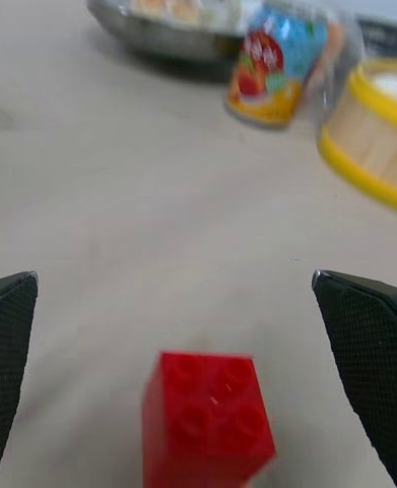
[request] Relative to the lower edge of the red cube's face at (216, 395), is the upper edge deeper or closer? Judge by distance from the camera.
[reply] deeper
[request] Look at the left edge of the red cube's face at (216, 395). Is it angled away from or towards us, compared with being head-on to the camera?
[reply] towards
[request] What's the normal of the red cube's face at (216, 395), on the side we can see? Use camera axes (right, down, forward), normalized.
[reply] (0.17, -0.74, -0.65)
